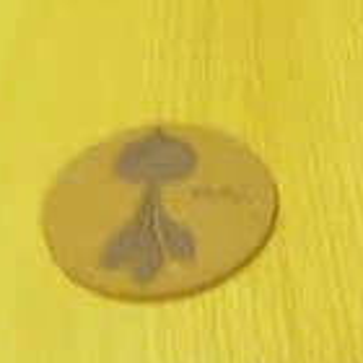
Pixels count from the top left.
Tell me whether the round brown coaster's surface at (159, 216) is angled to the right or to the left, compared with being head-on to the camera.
Left
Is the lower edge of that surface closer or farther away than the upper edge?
Closer
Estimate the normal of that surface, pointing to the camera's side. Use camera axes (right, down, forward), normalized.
[-0.16, -0.68, -0.72]
